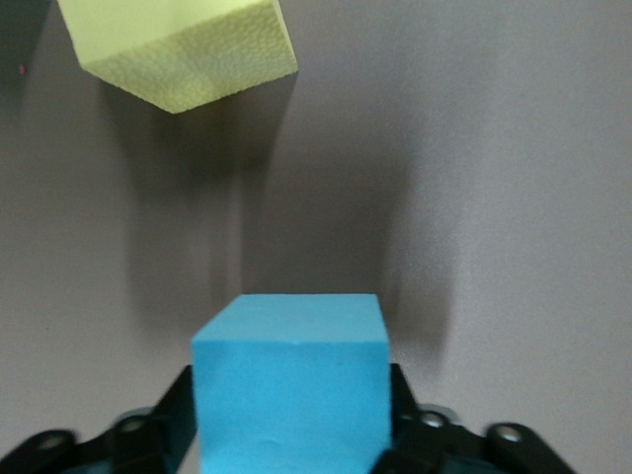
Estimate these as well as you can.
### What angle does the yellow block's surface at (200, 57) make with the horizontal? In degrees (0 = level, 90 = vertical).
88 degrees

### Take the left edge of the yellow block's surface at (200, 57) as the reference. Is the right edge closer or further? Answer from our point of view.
further

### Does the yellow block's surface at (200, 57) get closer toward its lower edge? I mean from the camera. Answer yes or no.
no

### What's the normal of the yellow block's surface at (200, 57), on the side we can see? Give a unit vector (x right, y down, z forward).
x=0.29, y=0.96, z=0.03

